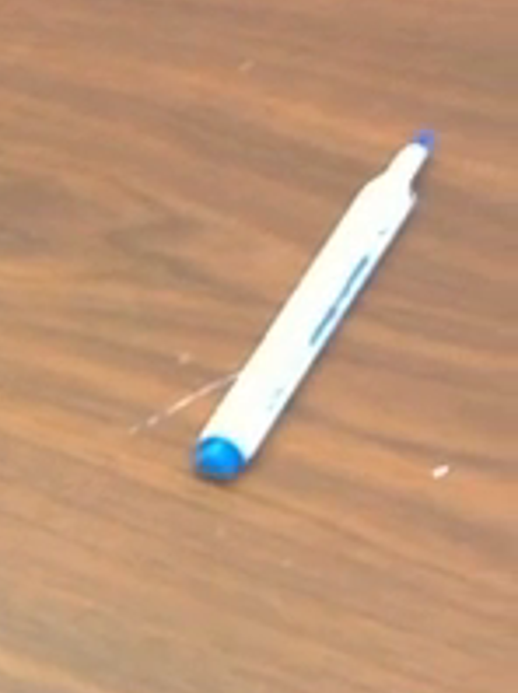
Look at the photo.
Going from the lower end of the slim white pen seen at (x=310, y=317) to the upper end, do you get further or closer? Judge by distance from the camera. Further.
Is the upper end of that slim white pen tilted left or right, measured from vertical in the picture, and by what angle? Right by 33°.
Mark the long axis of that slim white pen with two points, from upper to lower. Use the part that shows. (x=431, y=135) and (x=205, y=476)
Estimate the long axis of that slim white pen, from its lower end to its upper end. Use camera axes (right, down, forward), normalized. [0.40, -0.73, 0.56]
